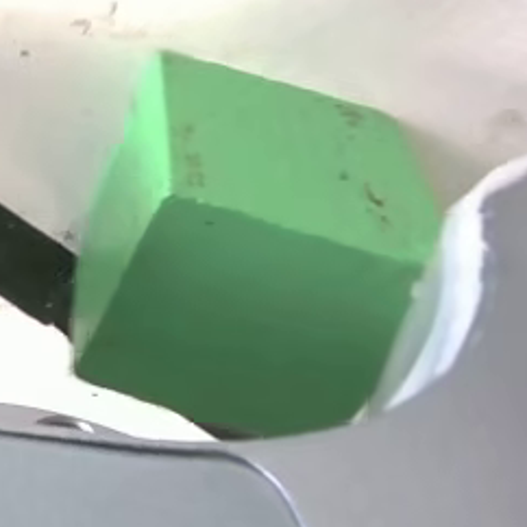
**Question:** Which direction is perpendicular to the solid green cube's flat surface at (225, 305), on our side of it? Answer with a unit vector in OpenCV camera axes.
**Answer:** [0.05, 0.61, -0.79]

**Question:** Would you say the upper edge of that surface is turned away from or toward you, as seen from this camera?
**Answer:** toward

